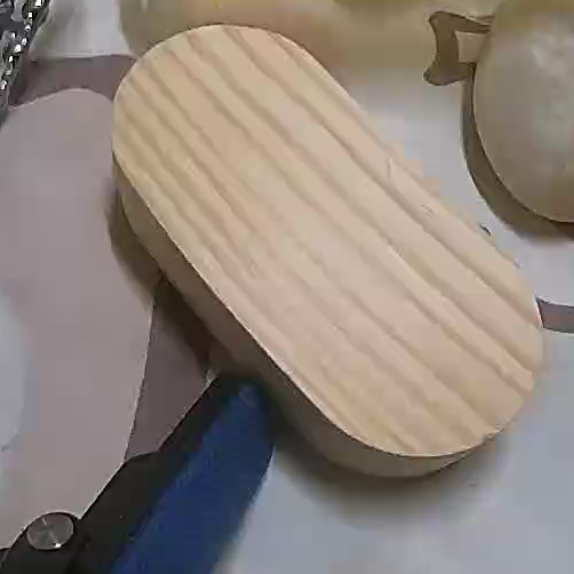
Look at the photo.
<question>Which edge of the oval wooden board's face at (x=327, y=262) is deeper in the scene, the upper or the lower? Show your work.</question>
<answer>Normal (right, down, forward): x=0.04, y=-0.37, z=-0.93
Result: Upper</answer>
